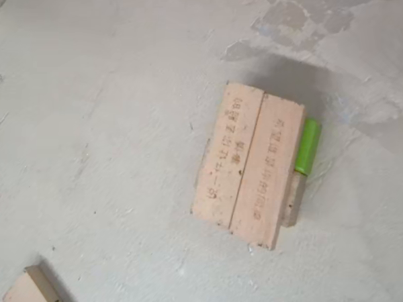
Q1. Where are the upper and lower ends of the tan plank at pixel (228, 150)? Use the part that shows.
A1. (246, 85) and (208, 221)

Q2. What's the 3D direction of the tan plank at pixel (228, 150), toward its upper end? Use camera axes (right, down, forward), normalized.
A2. x=0.31, y=-0.95, z=-0.02

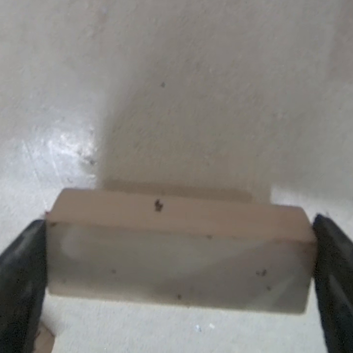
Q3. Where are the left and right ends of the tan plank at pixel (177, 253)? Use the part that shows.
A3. (41, 242) and (317, 263)

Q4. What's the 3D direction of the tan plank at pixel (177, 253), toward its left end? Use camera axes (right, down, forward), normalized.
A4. x=-1.00, y=-0.07, z=-0.03

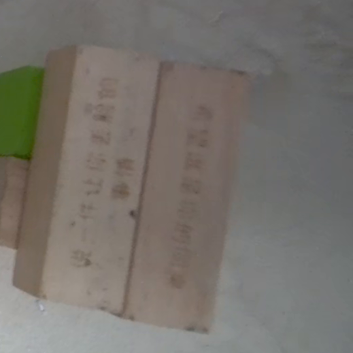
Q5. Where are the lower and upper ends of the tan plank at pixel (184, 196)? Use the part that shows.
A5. (168, 328) and (200, 62)

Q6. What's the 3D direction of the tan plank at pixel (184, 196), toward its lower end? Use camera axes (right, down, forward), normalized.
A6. x=-0.10, y=0.99, z=-0.04

